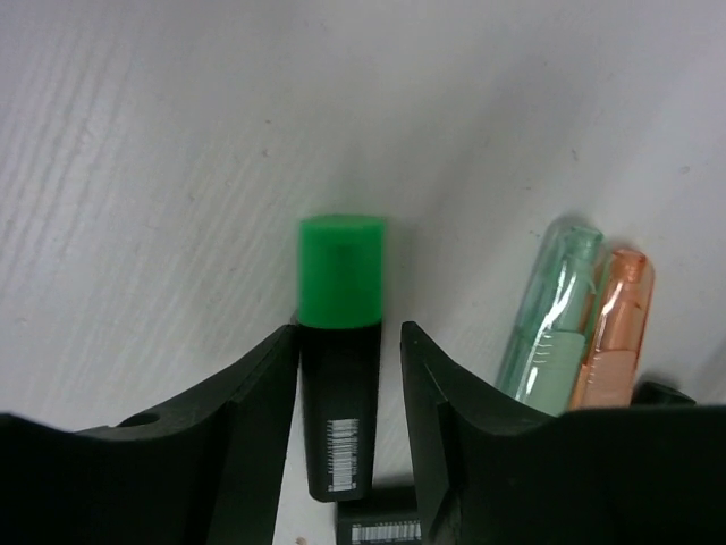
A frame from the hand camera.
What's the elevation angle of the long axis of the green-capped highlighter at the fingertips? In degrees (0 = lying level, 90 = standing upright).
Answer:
2 degrees
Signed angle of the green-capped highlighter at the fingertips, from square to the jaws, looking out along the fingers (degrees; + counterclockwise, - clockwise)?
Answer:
-3
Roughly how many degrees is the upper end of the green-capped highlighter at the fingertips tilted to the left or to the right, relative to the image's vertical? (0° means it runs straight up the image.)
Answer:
1 degree right
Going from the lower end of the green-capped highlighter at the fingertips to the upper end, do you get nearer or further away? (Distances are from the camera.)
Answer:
nearer
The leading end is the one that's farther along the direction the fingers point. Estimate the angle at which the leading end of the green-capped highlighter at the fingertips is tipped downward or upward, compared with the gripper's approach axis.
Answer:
57 degrees up
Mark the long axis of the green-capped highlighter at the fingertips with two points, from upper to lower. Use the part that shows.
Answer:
<341, 215> and <337, 501>
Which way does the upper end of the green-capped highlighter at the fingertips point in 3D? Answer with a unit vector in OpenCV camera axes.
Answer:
x=0.03, y=-0.96, z=-0.28
